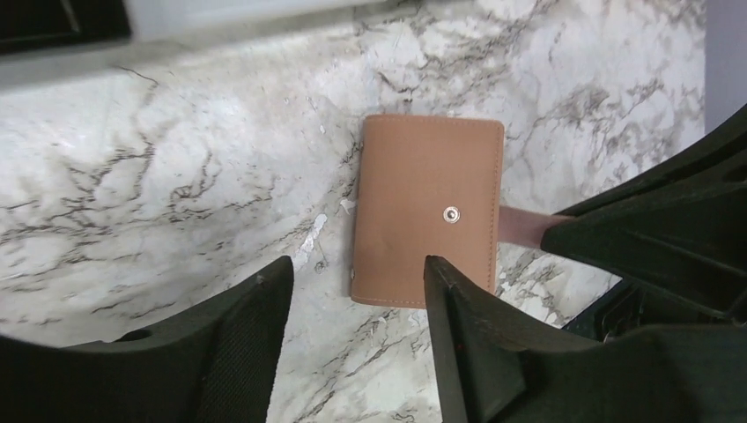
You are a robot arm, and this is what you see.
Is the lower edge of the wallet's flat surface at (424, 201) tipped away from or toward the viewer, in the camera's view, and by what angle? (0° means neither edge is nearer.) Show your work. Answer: Normal (right, down, forward): [-0.10, -0.01, -1.00]
Result: 2 degrees toward
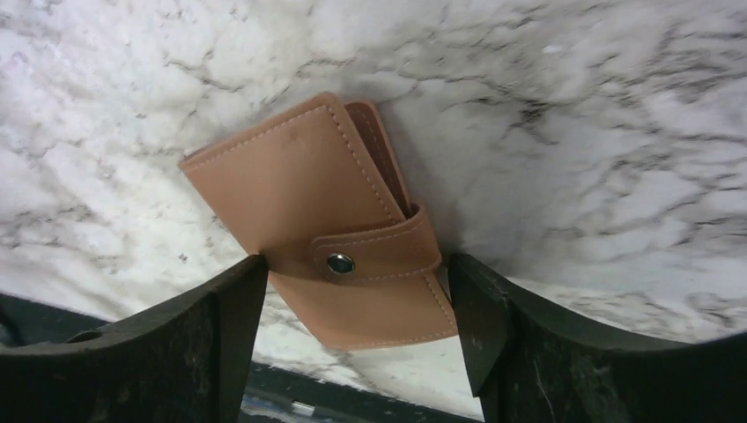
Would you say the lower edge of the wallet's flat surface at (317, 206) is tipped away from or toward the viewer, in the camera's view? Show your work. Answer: Normal (right, down, forward): [-0.18, 0.61, -0.77]
Result: away
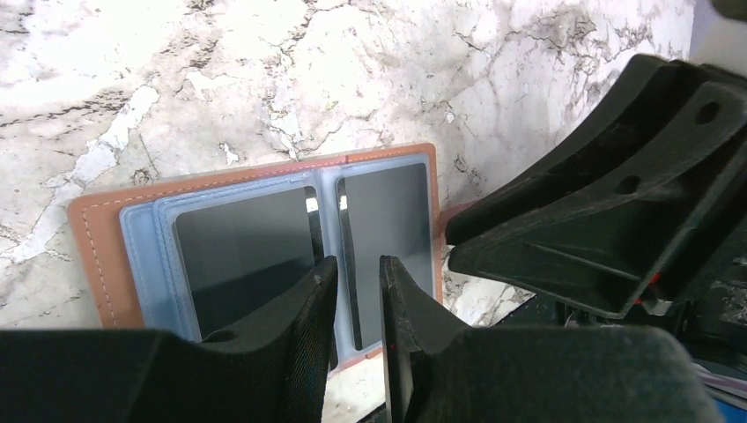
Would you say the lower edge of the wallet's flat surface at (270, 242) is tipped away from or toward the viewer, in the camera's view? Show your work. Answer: Normal (right, down, forward): [0.63, 0.13, -0.77]
Result: away
